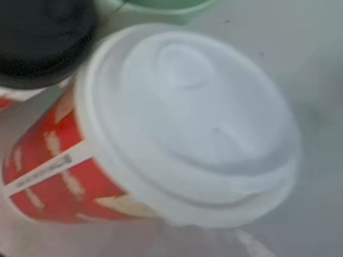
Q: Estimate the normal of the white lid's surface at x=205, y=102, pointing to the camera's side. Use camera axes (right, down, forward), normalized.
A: x=0.52, y=-0.26, z=-0.81
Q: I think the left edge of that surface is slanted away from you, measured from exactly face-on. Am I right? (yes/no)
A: No.
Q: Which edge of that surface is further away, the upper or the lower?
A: The upper edge.
